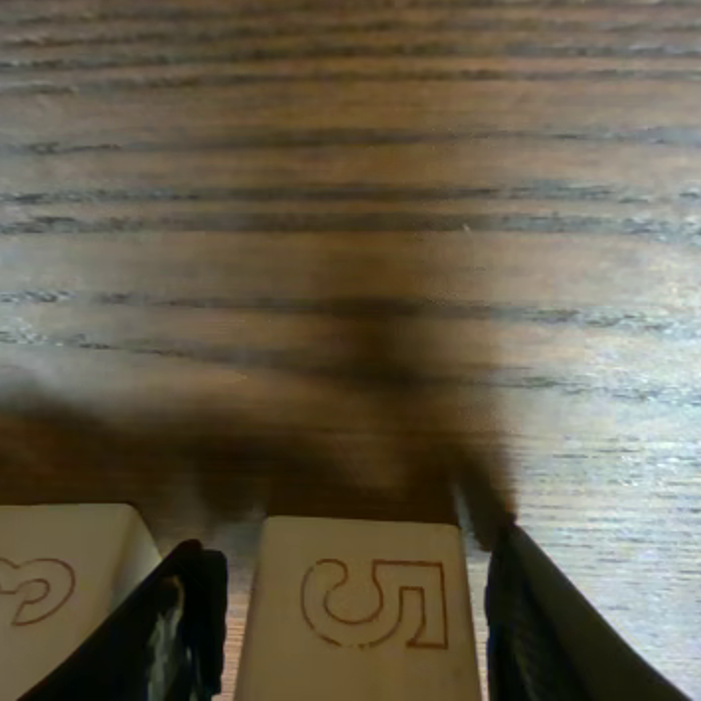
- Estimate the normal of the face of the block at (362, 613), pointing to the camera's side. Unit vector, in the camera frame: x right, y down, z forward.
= (0.02, -0.78, -0.63)
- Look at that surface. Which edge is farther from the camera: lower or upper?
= Upper.
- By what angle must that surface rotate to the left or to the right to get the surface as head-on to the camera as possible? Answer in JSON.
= {"turn": "left", "degrees": 2}
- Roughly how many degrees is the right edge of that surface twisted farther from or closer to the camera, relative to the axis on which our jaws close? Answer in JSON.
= {"direction": "none", "degrees": 0}
